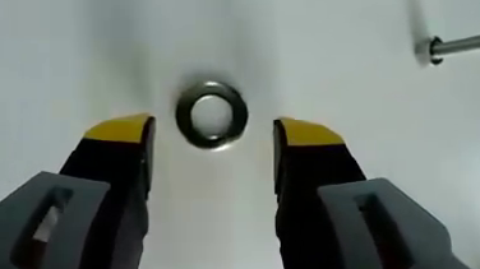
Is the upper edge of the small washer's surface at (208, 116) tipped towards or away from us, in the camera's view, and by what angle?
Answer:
towards us by 10°
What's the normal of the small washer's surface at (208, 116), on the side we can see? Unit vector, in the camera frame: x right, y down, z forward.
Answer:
(0.13, 0.23, -0.96)
